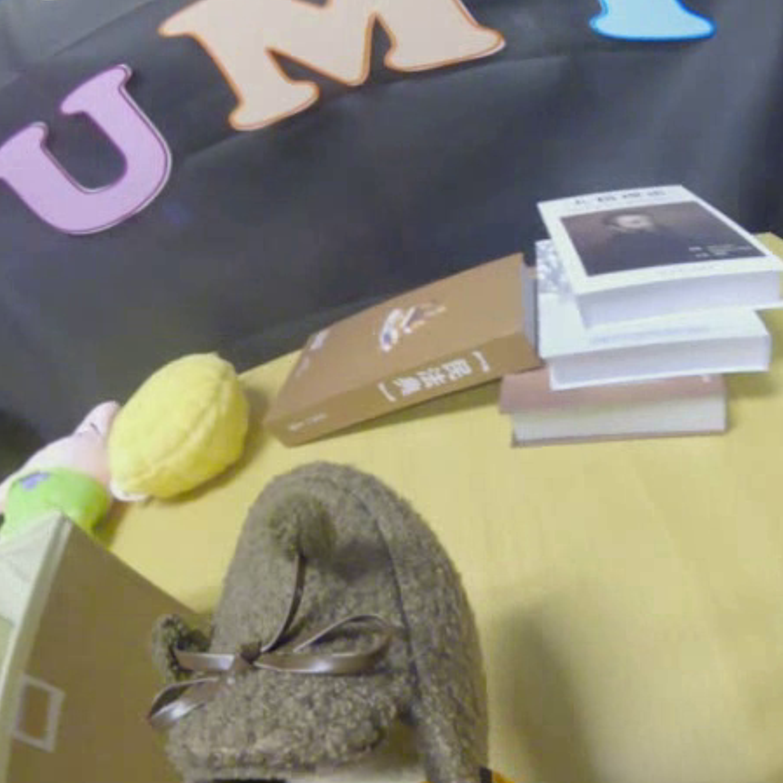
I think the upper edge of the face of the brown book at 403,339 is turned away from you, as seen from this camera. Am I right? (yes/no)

Yes

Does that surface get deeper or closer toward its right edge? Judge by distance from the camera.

Closer

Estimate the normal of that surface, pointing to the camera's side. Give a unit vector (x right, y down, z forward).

[-0.52, -0.71, -0.48]

